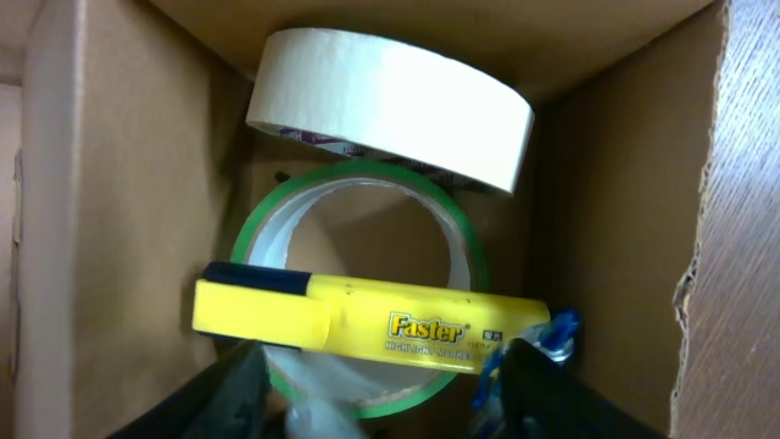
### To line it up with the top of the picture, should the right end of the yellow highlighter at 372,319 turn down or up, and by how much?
Turn it 7° up.

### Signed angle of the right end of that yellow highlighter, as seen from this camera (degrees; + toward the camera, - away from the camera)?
1

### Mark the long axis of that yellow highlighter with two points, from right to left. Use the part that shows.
548,341 and 193,296

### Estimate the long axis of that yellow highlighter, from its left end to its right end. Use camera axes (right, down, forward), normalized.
[0.99, 0.13, 0.00]

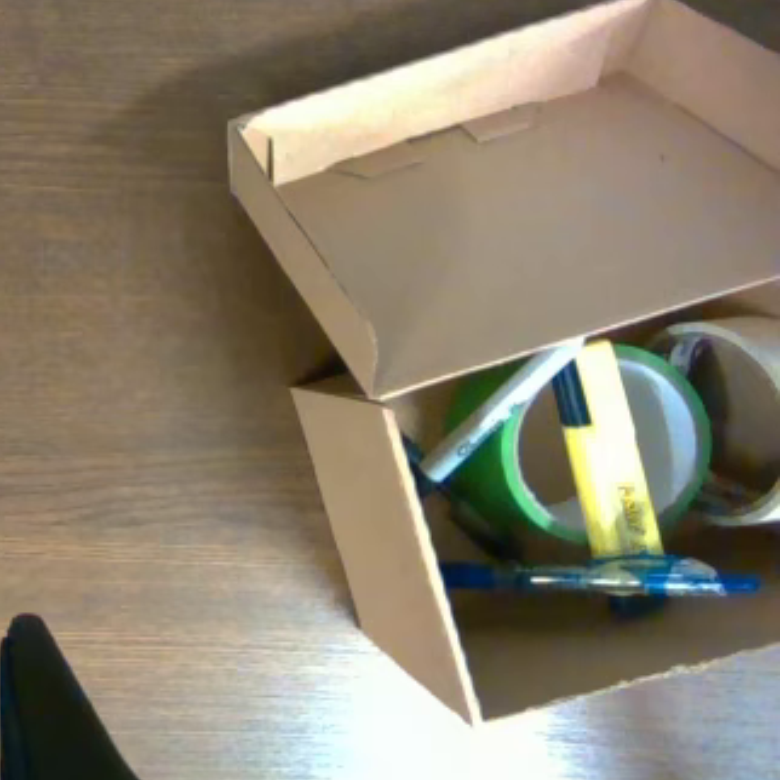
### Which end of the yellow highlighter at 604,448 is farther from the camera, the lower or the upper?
Lower.

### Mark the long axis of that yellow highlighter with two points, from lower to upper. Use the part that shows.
630,557 and 580,344

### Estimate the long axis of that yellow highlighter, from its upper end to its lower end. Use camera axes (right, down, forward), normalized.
[0.22, 0.95, 0.23]

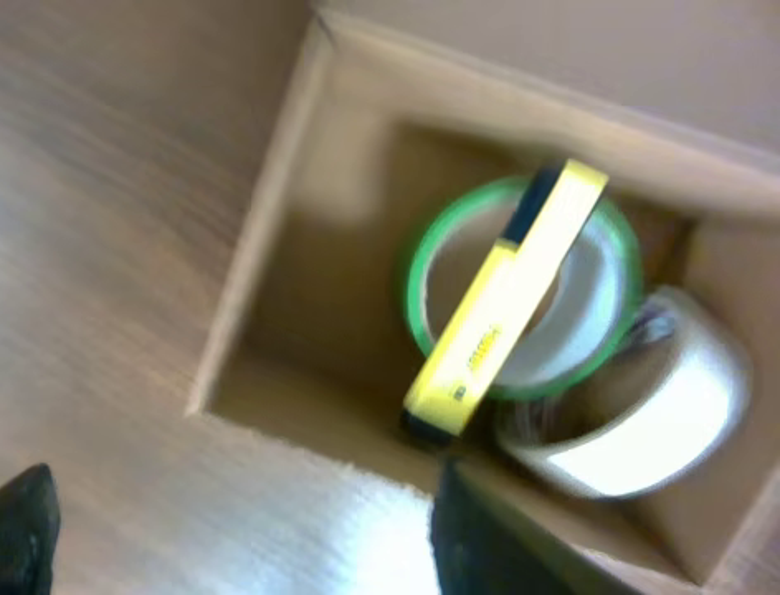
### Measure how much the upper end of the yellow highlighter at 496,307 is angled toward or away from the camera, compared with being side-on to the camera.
5° toward.

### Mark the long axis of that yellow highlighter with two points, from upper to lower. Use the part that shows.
582,163 and 418,437

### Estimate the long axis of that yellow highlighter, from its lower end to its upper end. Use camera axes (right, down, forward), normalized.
[0.46, -0.88, -0.15]

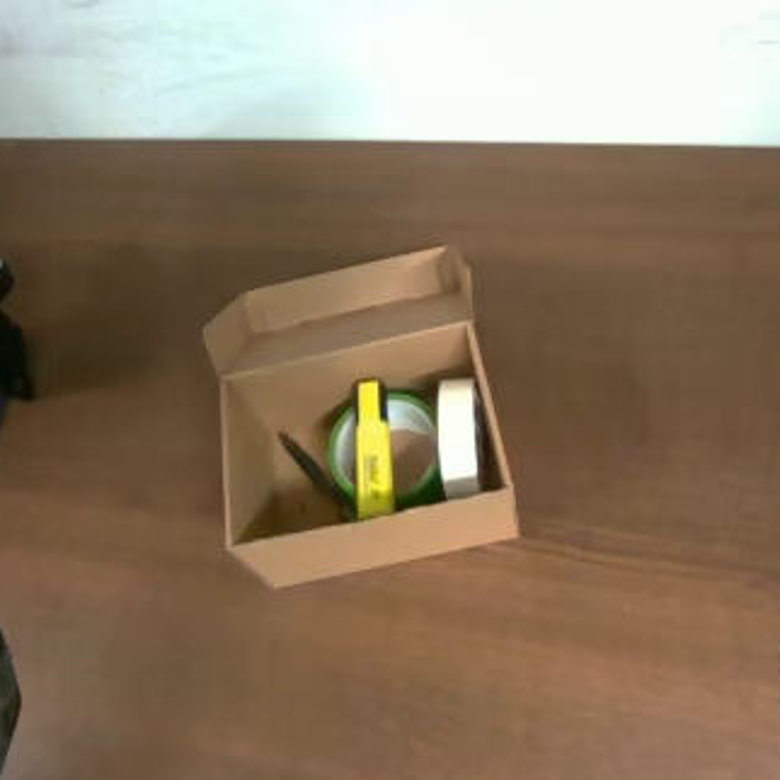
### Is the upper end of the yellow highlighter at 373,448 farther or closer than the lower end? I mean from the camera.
Farther.

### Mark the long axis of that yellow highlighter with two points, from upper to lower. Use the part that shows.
370,381 and 375,516

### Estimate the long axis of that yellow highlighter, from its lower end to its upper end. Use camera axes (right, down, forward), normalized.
[-0.04, -0.94, 0.35]

